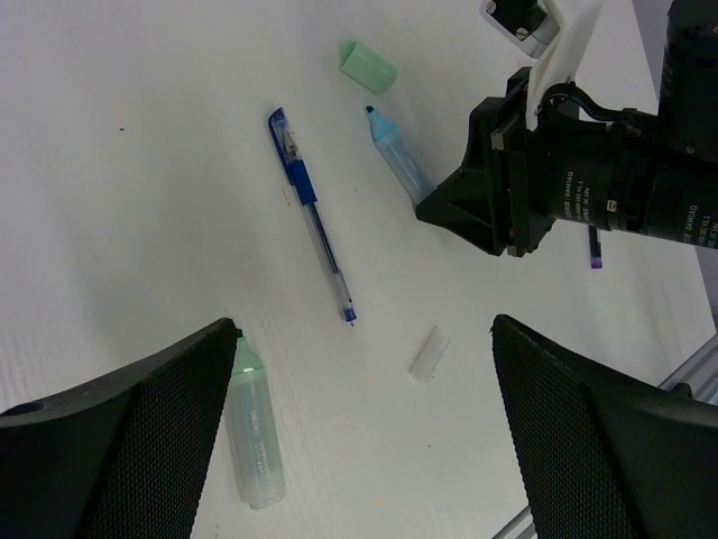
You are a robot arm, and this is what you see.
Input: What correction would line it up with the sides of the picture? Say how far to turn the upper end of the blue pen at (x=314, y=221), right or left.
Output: turn it right by 20 degrees
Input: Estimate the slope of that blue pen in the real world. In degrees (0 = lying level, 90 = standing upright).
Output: 2 degrees
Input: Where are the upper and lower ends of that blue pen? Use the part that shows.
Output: (x=273, y=110) and (x=353, y=324)
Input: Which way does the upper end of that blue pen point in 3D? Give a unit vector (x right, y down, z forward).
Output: (-0.34, -0.93, -0.13)
